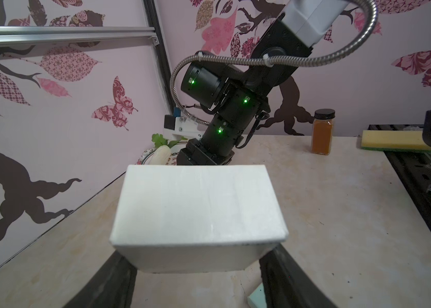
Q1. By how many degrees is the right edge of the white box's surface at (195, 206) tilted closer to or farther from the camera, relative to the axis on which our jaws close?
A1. 3° farther from the camera

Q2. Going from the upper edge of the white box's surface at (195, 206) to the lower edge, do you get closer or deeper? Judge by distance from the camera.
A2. closer

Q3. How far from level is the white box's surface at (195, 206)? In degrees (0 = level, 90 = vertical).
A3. 25°

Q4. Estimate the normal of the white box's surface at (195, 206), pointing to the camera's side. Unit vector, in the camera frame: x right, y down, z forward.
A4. x=0.12, y=-0.66, z=-0.74

